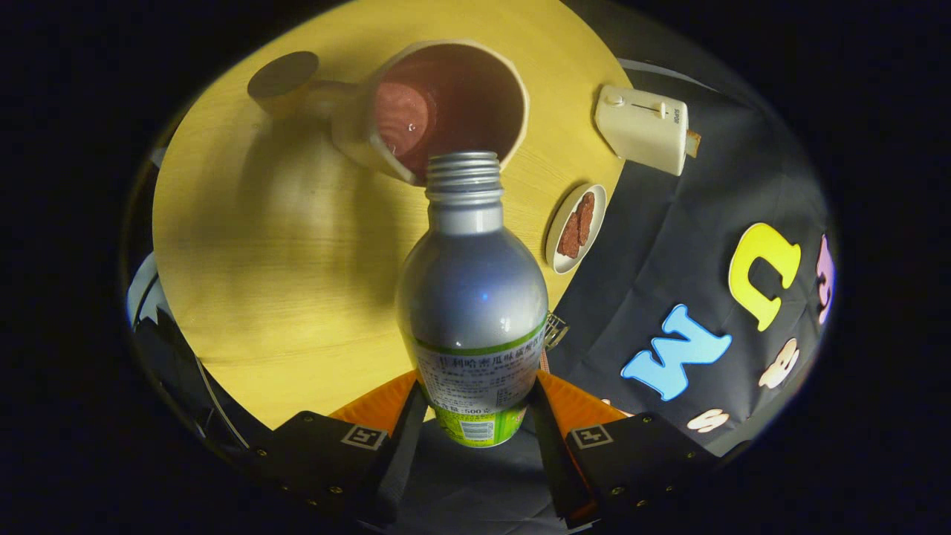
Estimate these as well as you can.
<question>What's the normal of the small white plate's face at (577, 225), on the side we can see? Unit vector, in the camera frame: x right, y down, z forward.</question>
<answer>x=0.65, y=0.43, z=-0.63</answer>
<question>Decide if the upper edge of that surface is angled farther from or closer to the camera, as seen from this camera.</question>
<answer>Closer to the camera.</answer>
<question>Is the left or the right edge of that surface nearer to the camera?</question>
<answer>The left edge.</answer>
